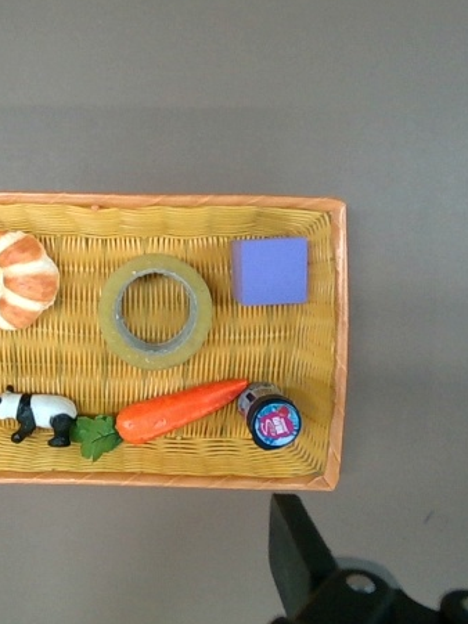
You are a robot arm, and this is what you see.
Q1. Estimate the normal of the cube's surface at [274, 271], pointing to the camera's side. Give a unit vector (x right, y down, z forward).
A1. [0.14, 0.13, -0.98]

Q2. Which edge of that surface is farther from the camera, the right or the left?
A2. Right

